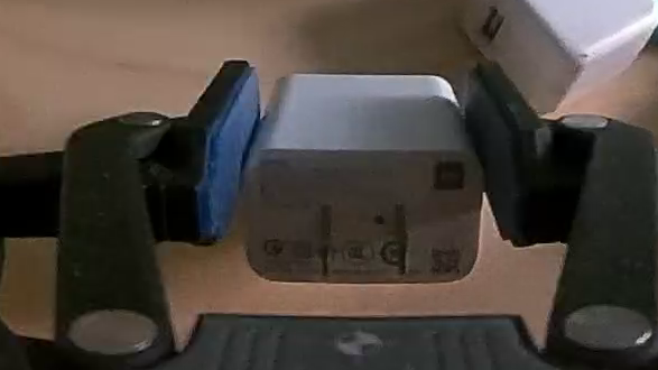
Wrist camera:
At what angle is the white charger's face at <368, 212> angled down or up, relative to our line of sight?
35° down
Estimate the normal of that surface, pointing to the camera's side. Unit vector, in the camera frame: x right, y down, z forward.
[-0.02, 0.54, -0.84]
